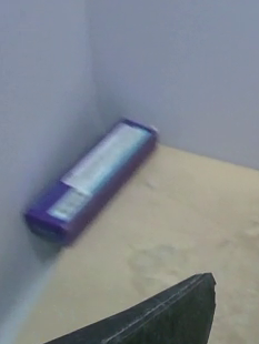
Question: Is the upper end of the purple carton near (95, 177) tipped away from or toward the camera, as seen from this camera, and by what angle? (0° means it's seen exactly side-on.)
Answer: Away from the camera by 30°

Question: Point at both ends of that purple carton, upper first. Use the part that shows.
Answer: (146, 123) and (40, 236)

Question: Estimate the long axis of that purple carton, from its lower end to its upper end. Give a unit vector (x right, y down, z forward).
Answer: [0.52, -0.67, 0.54]

